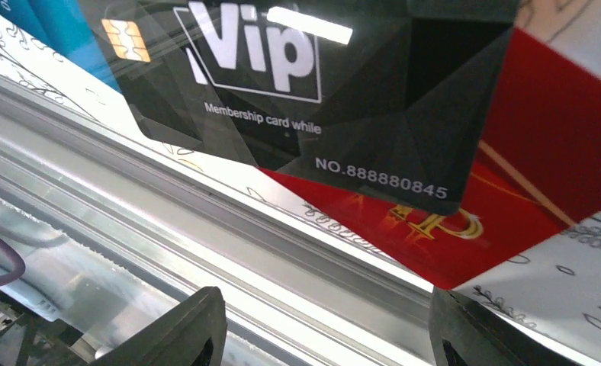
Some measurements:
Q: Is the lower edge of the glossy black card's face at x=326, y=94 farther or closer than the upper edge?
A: Farther
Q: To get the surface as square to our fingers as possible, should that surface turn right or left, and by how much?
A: Turn it 24° right
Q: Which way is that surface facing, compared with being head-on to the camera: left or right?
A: Left
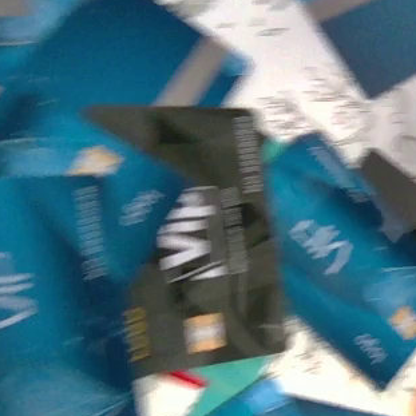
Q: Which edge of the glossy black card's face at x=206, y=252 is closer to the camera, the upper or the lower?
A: Lower
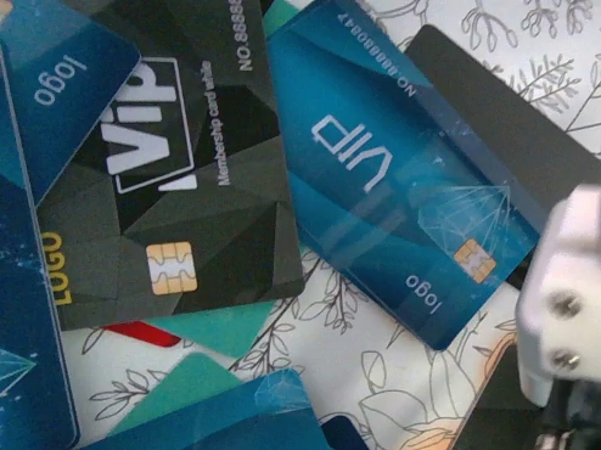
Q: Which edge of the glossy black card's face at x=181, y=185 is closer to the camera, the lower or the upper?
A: Lower
